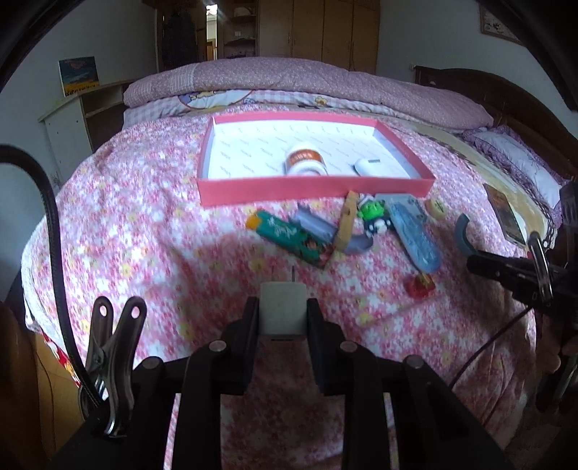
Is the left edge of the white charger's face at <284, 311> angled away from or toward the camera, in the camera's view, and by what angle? 1 deg away from the camera
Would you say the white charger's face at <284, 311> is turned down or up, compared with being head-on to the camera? Up
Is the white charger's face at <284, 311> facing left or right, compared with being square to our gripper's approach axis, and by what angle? 4 deg left
